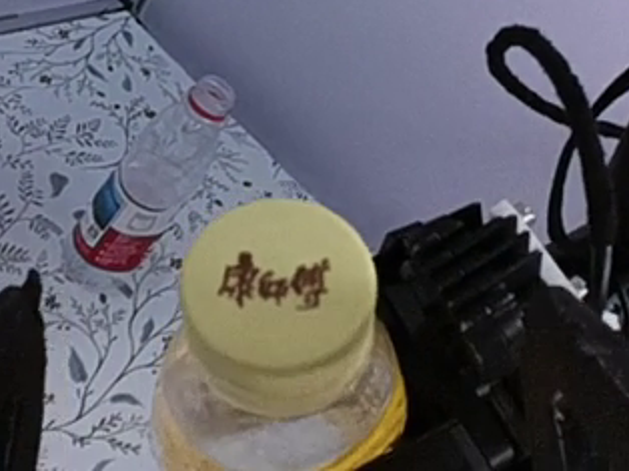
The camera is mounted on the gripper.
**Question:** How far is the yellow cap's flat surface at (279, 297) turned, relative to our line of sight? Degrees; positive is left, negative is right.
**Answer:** 5

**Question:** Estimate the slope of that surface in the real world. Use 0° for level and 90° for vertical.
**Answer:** 39°

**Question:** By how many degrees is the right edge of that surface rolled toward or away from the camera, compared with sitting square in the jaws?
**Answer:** 4° toward

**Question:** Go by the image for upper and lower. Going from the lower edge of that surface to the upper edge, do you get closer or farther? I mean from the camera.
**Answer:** Farther

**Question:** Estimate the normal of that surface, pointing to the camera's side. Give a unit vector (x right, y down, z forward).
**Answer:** [-0.04, -0.37, -0.93]

